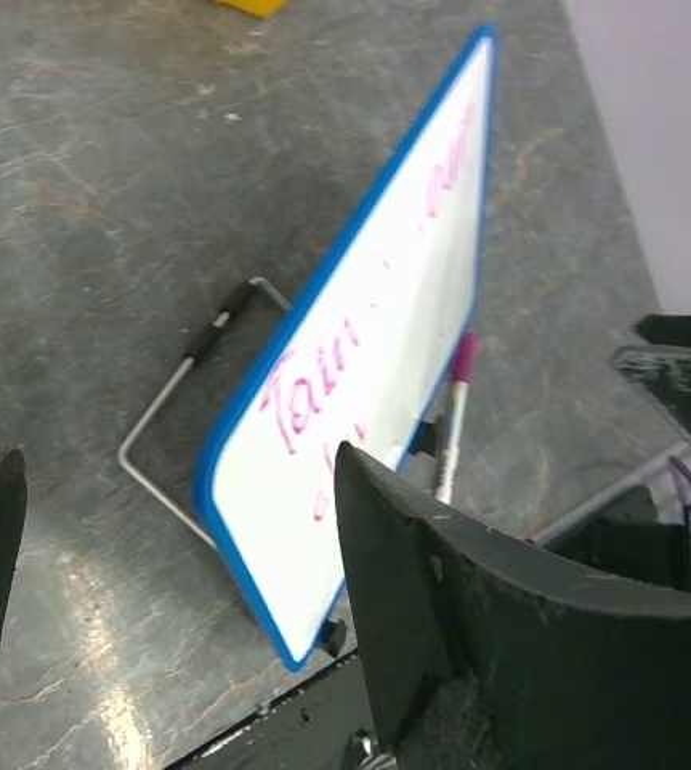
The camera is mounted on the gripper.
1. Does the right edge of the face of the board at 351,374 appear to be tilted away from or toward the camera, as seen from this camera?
away from the camera
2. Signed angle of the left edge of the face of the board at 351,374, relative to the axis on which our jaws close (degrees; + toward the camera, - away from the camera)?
53
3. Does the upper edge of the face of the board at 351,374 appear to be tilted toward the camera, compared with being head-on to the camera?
yep
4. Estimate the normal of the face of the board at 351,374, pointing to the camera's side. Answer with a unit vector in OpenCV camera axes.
(0.91, 0.27, -0.32)
